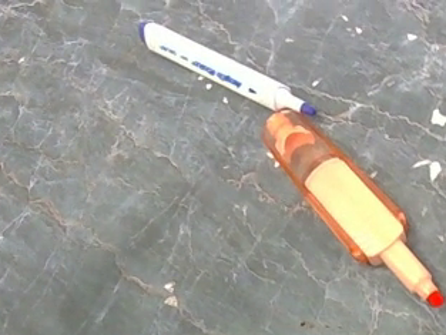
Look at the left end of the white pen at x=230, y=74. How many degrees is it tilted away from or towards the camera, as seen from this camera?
Away by 42°

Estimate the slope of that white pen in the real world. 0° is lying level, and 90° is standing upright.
1°

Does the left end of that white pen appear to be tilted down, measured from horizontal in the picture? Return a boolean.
False

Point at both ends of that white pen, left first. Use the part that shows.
x=138, y=30 and x=315, y=114

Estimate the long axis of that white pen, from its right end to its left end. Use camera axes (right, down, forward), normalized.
(-0.69, -0.37, 0.62)

